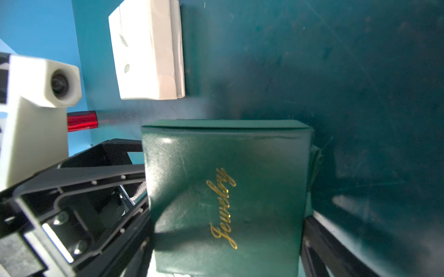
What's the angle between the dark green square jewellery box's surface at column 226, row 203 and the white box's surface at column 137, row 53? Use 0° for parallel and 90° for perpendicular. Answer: 32°
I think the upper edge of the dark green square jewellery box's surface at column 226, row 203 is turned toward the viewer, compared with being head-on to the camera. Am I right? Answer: yes
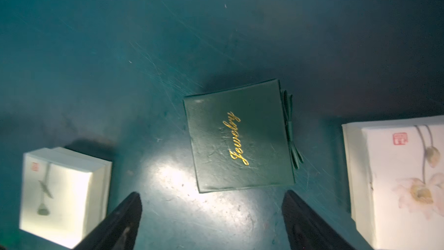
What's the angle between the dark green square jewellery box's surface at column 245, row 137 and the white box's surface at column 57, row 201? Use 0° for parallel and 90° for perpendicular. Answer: 5°
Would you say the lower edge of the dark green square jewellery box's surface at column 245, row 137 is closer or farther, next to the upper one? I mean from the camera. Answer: farther
